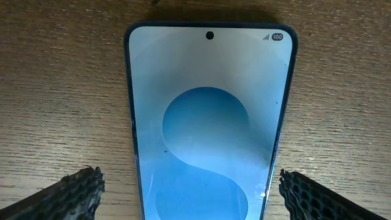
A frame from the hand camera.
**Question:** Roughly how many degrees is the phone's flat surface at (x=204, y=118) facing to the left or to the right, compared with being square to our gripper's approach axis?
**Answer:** 2 degrees left.

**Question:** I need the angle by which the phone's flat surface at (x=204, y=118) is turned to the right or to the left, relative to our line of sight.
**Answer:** 0 degrees.

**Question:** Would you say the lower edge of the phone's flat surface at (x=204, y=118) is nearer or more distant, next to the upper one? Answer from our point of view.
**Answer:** More distant.

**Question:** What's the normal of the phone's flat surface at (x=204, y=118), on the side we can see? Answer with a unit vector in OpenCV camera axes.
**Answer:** x=-0.04, y=0.36, z=-0.93

